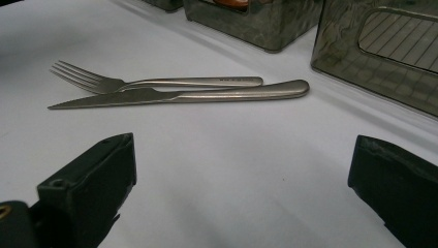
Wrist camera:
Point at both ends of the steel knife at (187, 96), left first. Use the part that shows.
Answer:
(48, 102) and (309, 91)
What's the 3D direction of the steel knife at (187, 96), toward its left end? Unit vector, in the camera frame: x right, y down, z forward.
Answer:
[-0.99, 0.03, 0.12]
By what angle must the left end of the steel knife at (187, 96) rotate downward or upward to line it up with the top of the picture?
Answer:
turn it up by 3°
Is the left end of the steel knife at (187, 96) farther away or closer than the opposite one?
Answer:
farther away
